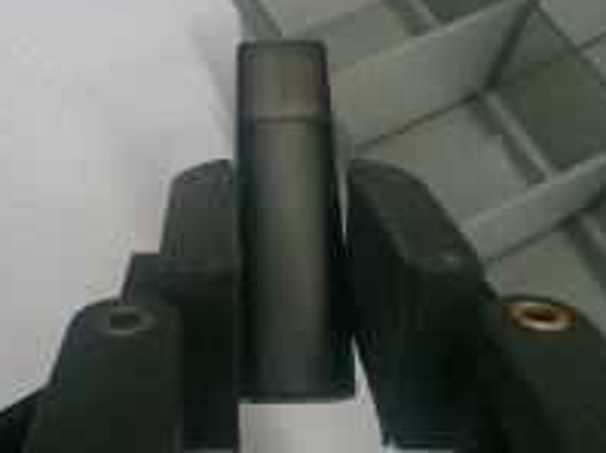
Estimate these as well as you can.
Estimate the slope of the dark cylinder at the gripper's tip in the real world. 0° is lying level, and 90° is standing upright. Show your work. Ends: upper (284, 41); lower (296, 400)
Axis, lower to upper (right, down, forward): x=-0.04, y=-0.90, z=0.44
Up: x=0.03, y=-0.40, z=-0.91
Result: 2 degrees
